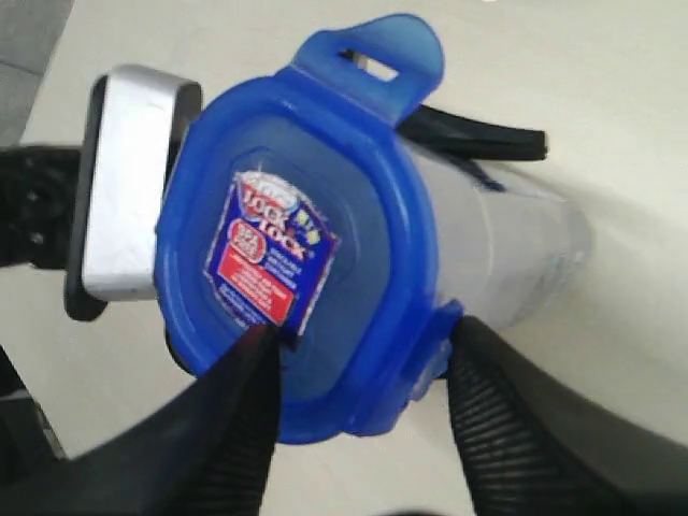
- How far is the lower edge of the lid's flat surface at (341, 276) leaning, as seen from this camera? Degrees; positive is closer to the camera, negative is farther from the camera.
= -5
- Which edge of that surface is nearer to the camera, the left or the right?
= The right edge.
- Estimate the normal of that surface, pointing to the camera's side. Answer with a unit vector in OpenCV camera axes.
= x=-0.49, y=0.05, z=-0.87
